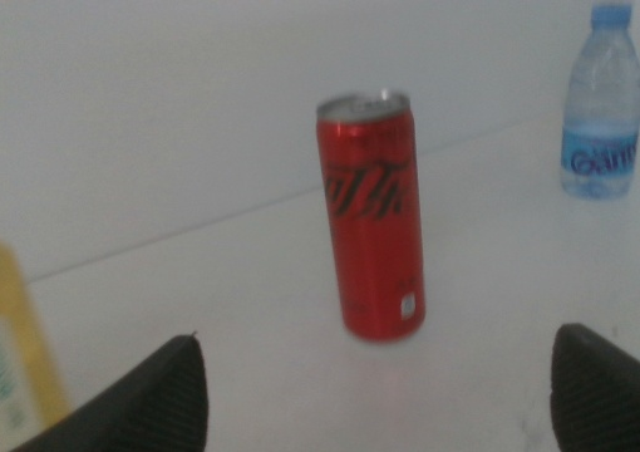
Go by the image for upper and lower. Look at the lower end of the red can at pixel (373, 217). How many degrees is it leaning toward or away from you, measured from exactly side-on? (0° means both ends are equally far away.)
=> away from me by 32 degrees
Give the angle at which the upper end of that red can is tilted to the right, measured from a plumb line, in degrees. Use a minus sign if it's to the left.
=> 1
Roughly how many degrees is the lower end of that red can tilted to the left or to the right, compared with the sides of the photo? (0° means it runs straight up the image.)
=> to the right by 5 degrees
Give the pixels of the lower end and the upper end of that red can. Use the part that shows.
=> (384, 340) and (363, 94)
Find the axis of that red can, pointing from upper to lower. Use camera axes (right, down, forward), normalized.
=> [0.12, 0.85, 0.51]
